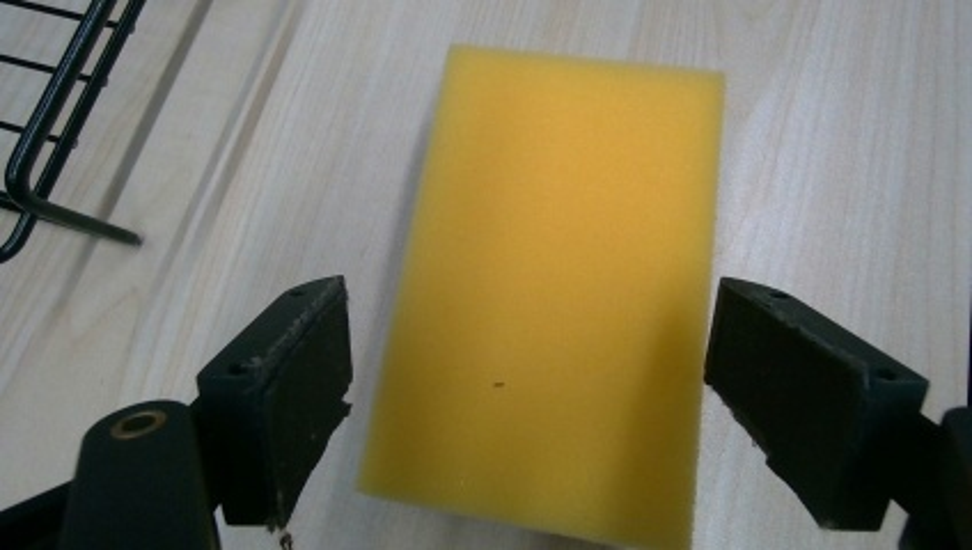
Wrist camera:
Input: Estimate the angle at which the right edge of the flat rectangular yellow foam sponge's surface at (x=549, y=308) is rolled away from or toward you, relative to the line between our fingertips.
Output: Toward by 3 degrees.
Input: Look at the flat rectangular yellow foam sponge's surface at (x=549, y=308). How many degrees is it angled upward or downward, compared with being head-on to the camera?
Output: Up by 11 degrees.
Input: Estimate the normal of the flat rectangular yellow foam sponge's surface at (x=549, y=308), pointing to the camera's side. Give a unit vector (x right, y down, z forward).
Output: x=-0.05, y=-0.26, z=-0.96
